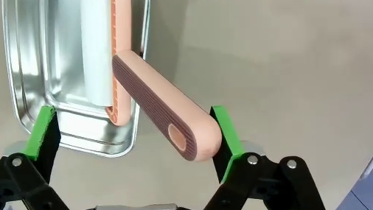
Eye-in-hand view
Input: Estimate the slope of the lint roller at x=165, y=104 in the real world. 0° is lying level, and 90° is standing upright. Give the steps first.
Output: Ends: upper x=117, y=52; lower x=213, y=155
Axis, lower to upper (right, down, forward): (-0.55, -0.52, 0.65)
Up: (-0.02, 0.53, -0.85)
Result: 55 degrees
